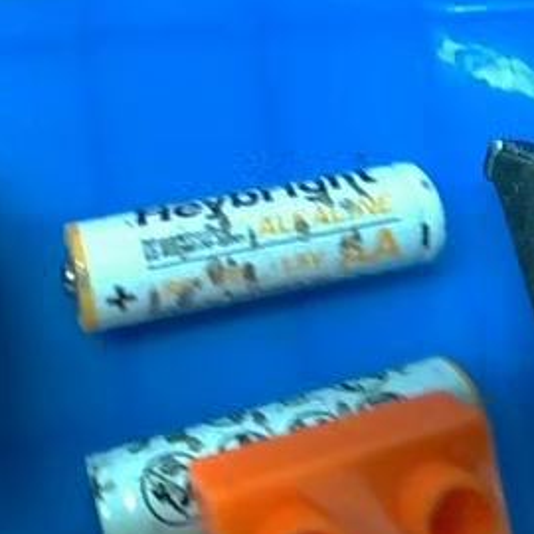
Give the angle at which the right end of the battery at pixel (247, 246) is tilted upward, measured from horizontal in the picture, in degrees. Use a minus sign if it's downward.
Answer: 12
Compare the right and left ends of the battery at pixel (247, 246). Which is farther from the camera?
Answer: The right end
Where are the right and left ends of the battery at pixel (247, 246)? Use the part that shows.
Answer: (441, 205) and (65, 285)
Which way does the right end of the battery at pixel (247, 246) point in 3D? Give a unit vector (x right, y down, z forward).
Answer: x=0.91, y=-0.22, z=0.35
